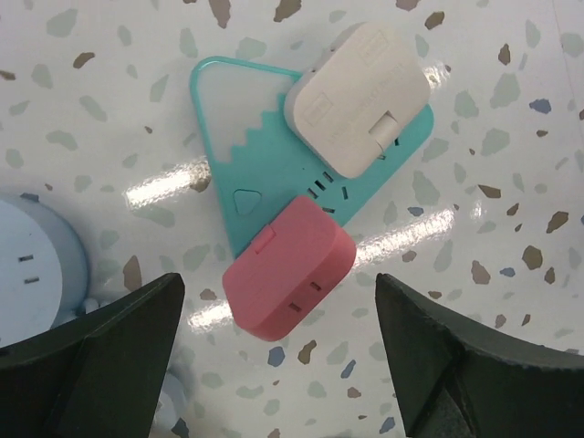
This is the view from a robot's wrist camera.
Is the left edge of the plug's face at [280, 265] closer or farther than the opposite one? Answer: farther
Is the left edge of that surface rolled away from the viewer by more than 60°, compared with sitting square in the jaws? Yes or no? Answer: no
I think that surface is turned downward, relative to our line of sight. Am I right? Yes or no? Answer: no
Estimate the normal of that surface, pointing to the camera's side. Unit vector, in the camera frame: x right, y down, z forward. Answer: [-0.64, -0.56, -0.53]
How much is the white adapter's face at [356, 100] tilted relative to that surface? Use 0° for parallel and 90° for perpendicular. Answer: 85°
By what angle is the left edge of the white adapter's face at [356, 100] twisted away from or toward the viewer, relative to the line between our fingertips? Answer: toward the viewer by 17°
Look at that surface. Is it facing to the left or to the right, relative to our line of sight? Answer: to the right
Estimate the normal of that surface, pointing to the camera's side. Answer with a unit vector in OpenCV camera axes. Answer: [0.29, 0.37, -0.89]
